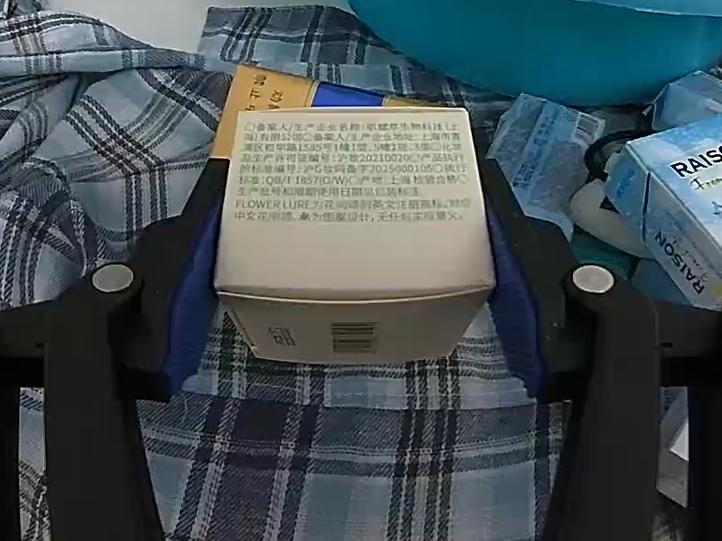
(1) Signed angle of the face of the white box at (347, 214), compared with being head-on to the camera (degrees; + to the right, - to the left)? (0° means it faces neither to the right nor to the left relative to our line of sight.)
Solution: 0
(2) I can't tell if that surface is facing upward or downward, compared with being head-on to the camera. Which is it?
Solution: Up.
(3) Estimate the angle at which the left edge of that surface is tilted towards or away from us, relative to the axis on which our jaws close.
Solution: 0°.
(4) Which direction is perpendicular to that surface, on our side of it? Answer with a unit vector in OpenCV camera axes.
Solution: (0.02, -0.37, -0.93)
